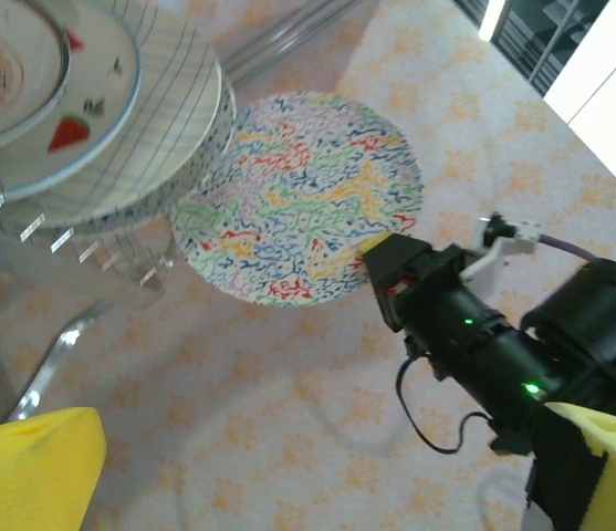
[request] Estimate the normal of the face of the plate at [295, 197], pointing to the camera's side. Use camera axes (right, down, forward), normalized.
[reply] x=-0.15, y=-0.42, z=-0.90
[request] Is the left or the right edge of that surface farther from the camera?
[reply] Left.
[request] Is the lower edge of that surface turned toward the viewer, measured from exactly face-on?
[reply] Yep.
